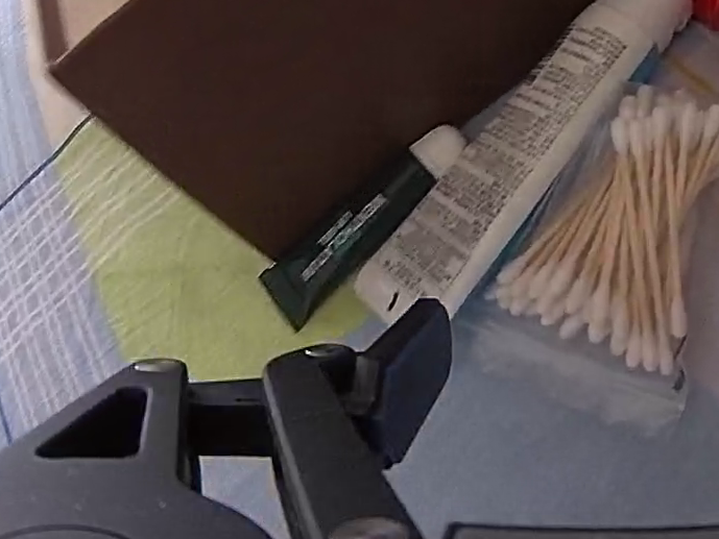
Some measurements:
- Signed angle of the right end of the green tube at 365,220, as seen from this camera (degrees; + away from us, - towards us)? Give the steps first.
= Ends: right 457,132; left 275,308
Axis, left to right (right, down, forward): [0.71, -0.68, -0.19]
Result: -9
